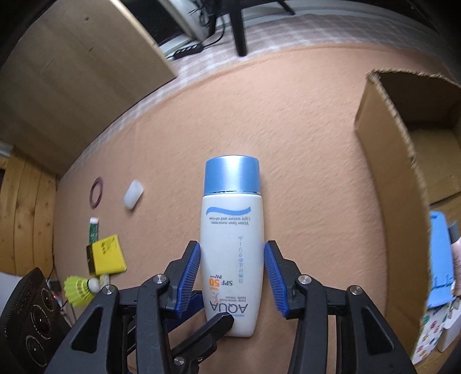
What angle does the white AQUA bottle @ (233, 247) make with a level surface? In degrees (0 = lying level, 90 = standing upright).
4°.

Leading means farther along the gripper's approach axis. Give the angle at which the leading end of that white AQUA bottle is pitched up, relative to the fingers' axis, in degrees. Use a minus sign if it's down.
66

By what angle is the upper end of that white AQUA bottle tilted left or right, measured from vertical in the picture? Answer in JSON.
{"direction": "left", "degrees": 2}

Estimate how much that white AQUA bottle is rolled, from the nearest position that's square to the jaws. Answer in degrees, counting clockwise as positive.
-2

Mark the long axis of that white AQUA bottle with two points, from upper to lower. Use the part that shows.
(230, 155) and (235, 337)

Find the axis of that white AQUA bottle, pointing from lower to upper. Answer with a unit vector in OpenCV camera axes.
[-0.03, -0.97, 0.23]

